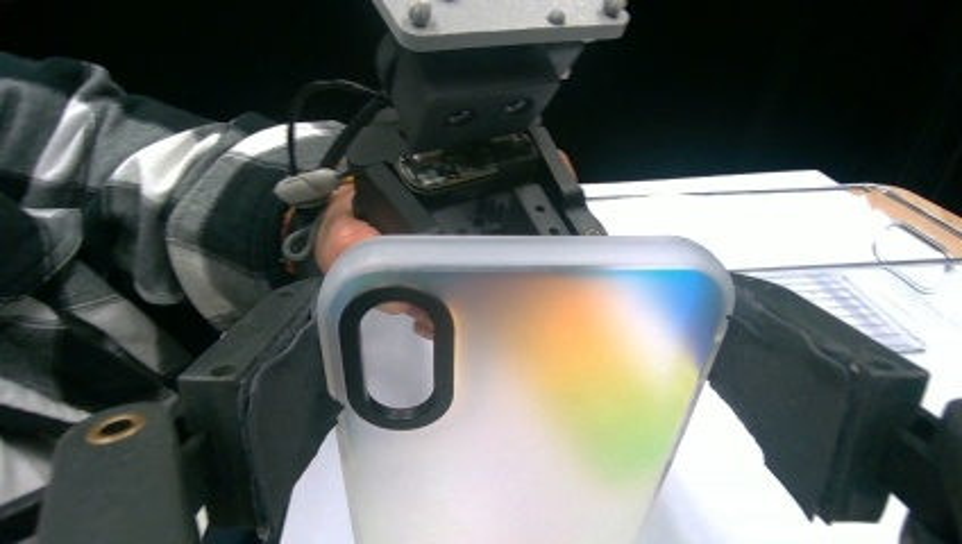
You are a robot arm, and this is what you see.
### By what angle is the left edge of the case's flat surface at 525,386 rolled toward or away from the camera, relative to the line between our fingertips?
4° toward the camera.

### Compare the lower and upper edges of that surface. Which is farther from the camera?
The lower edge.

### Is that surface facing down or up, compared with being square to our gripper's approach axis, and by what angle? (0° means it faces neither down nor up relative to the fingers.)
8° down.

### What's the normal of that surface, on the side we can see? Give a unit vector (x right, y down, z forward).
(0.07, 0.44, -0.90)

